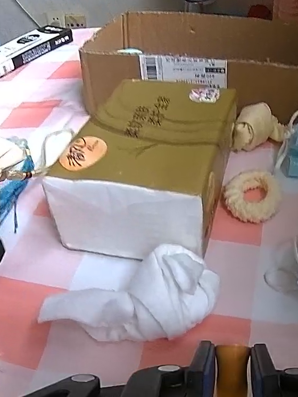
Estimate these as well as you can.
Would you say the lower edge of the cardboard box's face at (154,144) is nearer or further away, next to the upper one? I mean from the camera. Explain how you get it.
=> Normal (right, down, forward): (-0.07, -0.74, -0.67)
Result: Nearer
